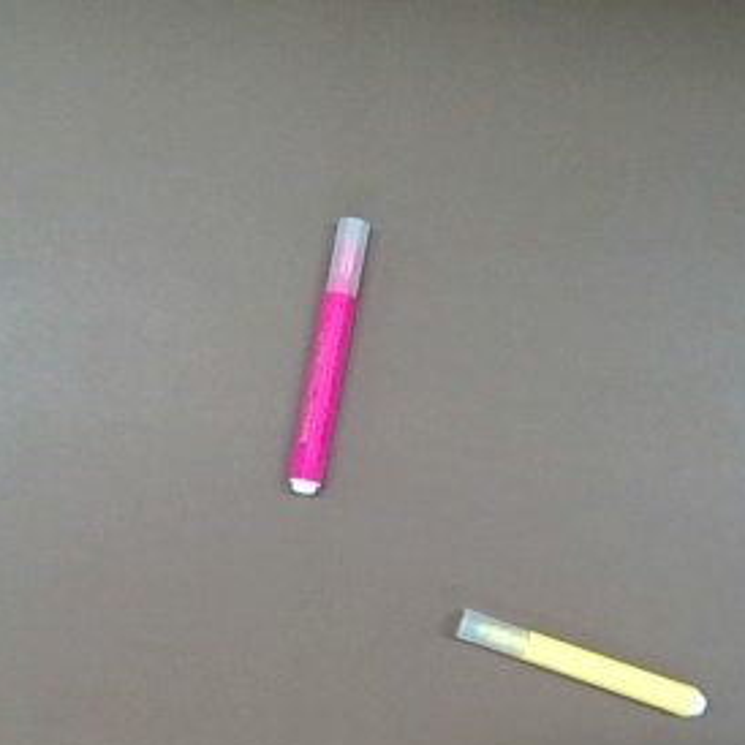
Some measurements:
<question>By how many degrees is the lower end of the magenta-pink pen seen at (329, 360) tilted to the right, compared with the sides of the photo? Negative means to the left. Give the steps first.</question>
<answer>Ends: lower (305, 494); upper (355, 218)
Result: -10</answer>
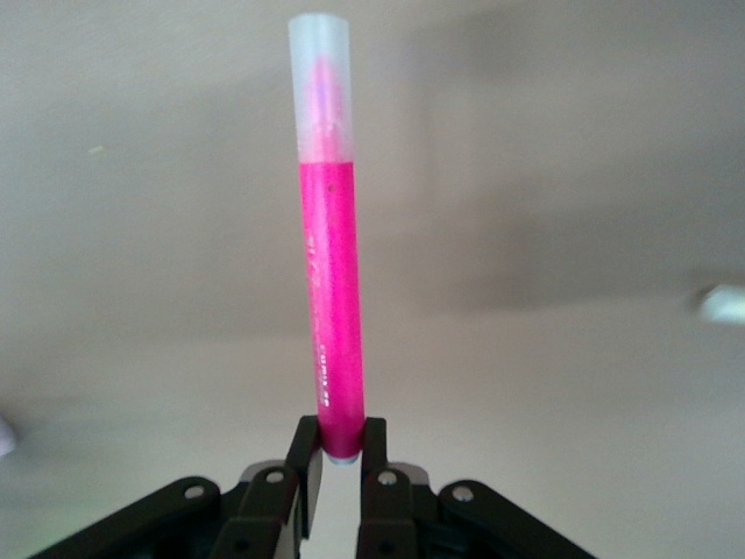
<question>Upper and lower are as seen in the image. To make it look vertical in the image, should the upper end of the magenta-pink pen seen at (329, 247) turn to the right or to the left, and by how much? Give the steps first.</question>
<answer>Ends: upper (313, 14); lower (346, 463)
Result: Turn it to the right by 4 degrees</answer>
